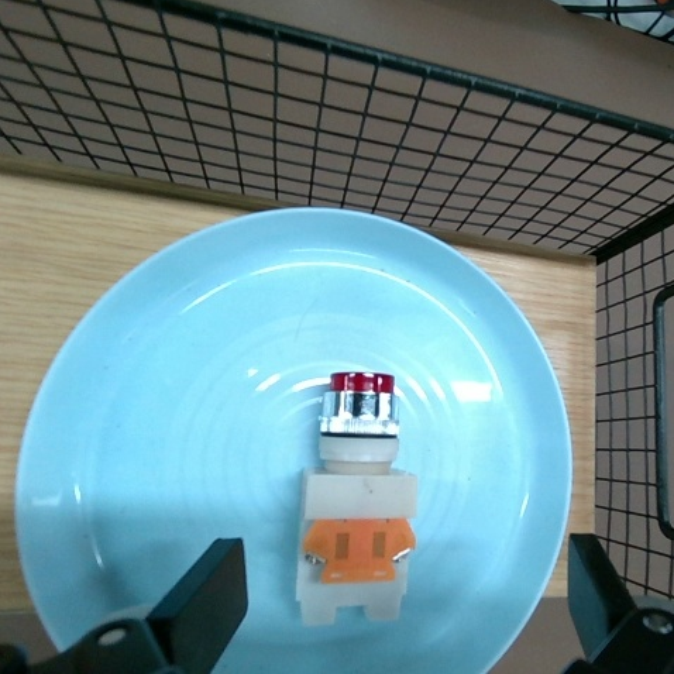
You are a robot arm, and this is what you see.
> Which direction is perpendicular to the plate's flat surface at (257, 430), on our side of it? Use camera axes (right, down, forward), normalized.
[0.12, -0.15, -0.98]
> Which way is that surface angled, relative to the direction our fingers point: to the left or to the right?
to the right
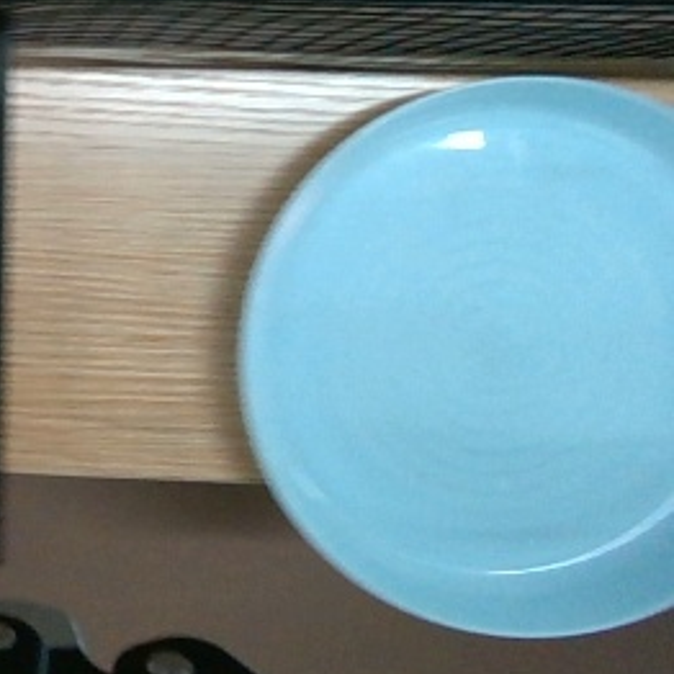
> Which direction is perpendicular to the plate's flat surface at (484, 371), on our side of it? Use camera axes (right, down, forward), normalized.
[0.38, 0.19, -0.90]
